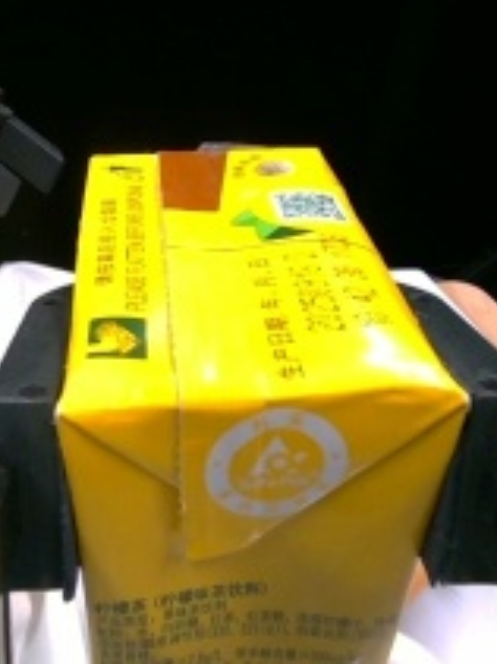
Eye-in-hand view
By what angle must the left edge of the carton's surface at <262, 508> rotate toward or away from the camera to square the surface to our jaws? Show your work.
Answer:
Normal (right, down, forward): (0.19, 0.59, -0.78)
Line between the fingertips: (0.99, 0.00, 0.12)
Result: Turn it 6° away from the camera.
